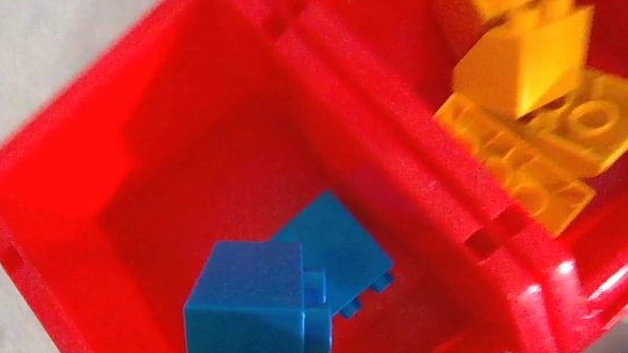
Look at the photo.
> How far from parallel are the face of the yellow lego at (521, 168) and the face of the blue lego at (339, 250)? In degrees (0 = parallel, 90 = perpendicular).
1°
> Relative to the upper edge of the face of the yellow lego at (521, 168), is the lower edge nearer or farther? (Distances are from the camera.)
nearer
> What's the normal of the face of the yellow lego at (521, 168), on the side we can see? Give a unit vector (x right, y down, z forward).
(-0.05, -0.21, -0.98)
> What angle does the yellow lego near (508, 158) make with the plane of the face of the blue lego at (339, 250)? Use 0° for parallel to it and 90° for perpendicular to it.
0°
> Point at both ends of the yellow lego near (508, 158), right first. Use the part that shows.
(578, 219) and (445, 102)
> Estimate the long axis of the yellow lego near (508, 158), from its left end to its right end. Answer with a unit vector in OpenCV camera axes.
(0.69, 0.69, -0.19)
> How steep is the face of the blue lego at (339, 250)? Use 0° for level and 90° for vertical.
1°
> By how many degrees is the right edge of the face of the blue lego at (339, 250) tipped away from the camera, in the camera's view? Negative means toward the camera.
0
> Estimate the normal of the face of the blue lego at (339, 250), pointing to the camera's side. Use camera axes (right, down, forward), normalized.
(-0.06, -0.20, -0.98)
